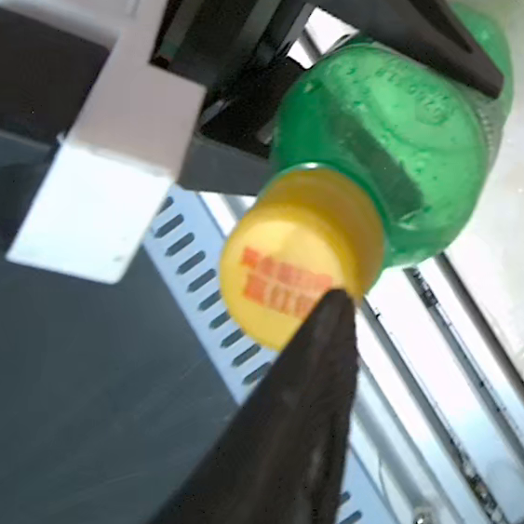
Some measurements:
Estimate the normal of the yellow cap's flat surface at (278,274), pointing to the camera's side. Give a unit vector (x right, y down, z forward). (-0.32, 0.46, -0.83)
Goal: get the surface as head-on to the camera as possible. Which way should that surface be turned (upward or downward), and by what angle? Turn it up by 30°.
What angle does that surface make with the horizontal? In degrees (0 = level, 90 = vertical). 8°.
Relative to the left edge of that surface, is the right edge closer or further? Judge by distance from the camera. Closer.
